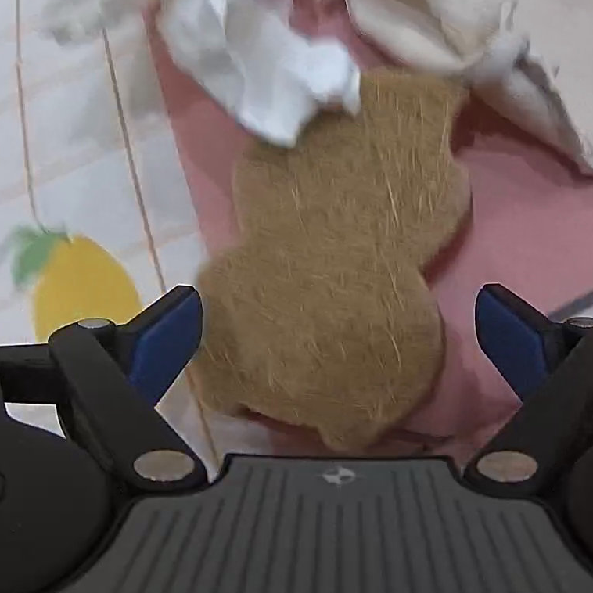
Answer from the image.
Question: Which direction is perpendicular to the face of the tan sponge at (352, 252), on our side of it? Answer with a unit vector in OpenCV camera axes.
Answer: (-0.16, -0.22, -0.96)

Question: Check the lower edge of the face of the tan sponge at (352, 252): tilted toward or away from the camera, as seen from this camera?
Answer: toward

